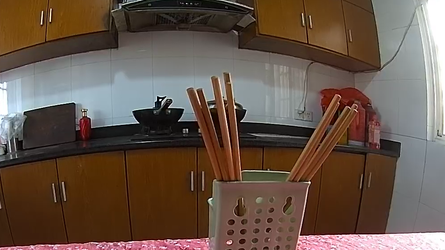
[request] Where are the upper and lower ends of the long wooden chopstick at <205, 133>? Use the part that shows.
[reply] <189, 87> and <220, 180>
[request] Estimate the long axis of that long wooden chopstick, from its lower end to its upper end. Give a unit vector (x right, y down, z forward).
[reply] [-0.23, -0.88, -0.42]
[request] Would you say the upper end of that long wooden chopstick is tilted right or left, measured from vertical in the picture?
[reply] left
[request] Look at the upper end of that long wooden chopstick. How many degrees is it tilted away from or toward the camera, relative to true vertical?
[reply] 26 deg toward
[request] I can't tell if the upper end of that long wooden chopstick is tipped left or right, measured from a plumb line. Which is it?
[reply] left
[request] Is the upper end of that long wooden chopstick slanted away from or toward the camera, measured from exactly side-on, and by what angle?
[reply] 27 deg toward
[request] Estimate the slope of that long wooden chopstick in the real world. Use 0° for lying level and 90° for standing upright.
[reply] 60 deg
